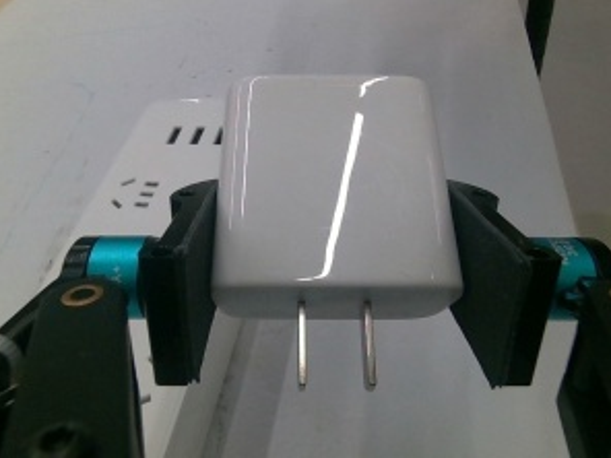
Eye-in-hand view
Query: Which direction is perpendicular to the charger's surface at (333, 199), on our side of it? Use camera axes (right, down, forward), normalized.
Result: [0.00, -0.38, -0.92]
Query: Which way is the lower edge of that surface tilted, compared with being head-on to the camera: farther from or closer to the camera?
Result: Closer to the camera.
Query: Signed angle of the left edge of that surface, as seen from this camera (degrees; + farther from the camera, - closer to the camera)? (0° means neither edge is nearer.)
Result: -4
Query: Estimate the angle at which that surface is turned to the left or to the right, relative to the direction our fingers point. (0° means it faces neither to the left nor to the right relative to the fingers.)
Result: 2° to the left.
